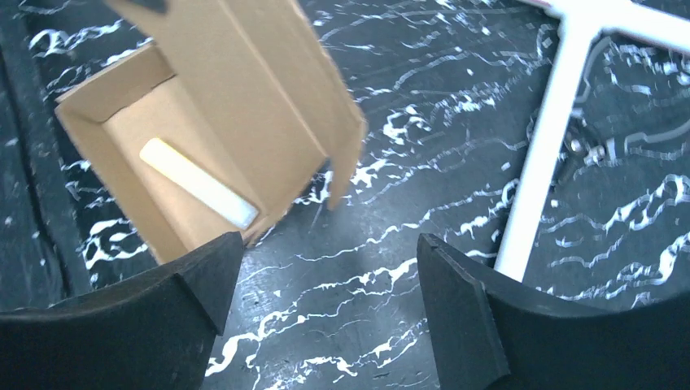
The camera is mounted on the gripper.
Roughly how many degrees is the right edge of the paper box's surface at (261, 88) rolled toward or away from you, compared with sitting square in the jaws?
41° toward
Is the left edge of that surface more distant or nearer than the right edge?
more distant
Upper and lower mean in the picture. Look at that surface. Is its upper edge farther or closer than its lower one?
closer
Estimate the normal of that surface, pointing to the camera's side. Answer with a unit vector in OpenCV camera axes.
x=-0.64, y=0.40, z=-0.66
